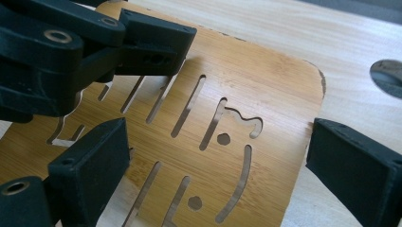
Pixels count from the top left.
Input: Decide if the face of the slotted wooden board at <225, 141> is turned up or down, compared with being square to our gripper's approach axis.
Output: Up
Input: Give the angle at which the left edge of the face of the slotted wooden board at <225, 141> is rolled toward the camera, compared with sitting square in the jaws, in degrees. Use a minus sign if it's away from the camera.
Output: -6
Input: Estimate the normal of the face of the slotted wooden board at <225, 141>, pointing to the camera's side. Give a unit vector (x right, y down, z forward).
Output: [-0.09, -0.27, -0.96]
